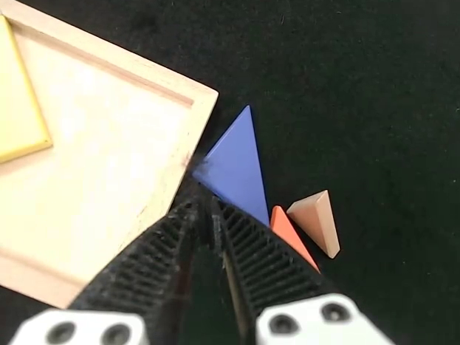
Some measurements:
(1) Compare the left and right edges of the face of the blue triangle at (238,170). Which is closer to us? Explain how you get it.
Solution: Normal (right, down, forward): x=0.17, y=-0.20, z=-0.96
Result: Left.
